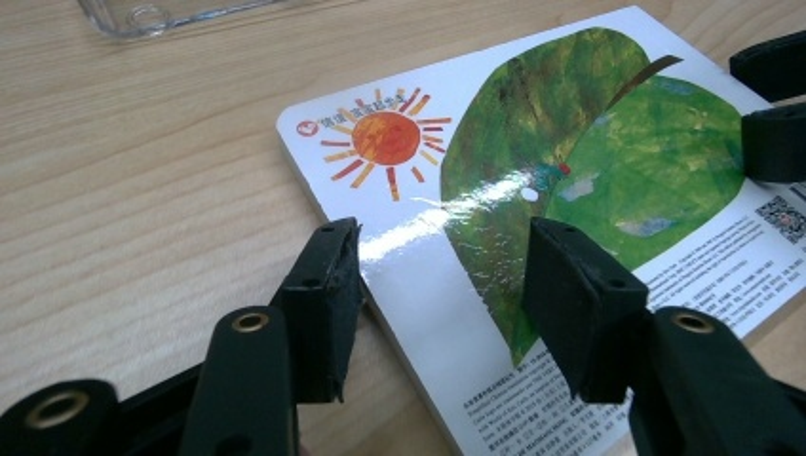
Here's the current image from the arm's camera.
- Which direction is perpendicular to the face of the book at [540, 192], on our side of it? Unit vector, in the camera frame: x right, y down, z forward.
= [0.10, -0.48, -0.87]
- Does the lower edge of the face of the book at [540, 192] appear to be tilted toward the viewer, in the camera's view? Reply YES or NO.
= YES
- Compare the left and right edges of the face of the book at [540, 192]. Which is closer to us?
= Left
